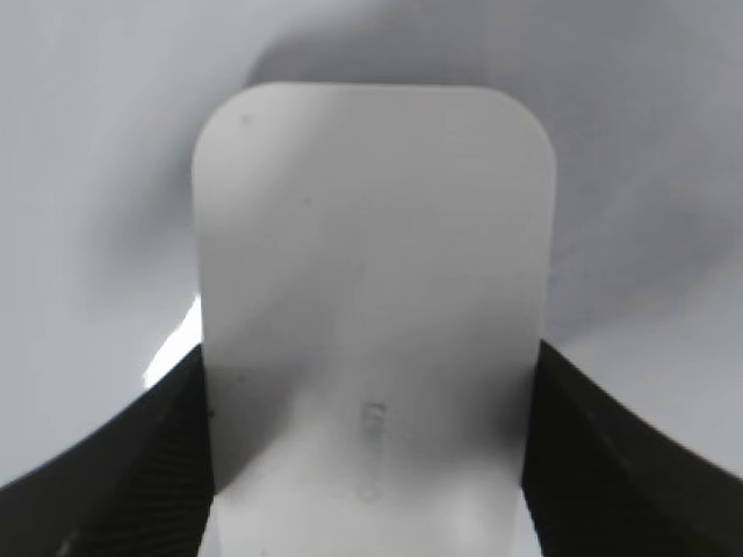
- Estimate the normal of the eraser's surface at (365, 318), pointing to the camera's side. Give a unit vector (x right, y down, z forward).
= x=0.03, y=0.27, z=-0.96
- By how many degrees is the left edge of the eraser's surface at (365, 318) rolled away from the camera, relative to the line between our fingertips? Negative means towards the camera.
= -1
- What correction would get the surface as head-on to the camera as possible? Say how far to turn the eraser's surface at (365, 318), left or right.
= Turn it left by 1 degree.
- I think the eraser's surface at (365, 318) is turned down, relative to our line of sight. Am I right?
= Yes.
